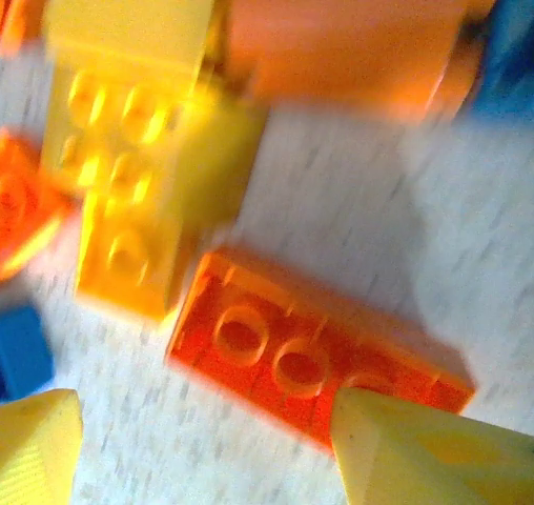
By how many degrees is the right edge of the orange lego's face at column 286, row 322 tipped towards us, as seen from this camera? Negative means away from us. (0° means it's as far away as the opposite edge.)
8

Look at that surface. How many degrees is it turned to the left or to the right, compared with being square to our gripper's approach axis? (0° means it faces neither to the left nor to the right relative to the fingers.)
19° left.

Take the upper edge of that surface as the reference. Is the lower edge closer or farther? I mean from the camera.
Farther.

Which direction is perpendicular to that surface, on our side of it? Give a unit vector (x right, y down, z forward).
[-0.16, 0.22, -0.96]

